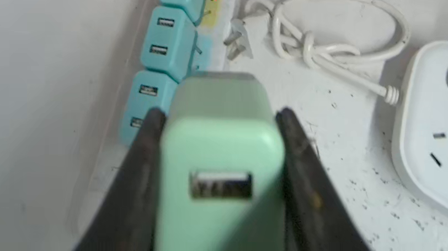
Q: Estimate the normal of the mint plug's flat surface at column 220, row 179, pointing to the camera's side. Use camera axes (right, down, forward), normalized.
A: [0.04, 0.44, -0.90]
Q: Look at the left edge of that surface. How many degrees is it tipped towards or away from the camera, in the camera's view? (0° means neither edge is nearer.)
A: 2° towards
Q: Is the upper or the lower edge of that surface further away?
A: lower
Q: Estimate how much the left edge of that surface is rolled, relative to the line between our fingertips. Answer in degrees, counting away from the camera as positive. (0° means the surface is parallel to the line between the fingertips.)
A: -1
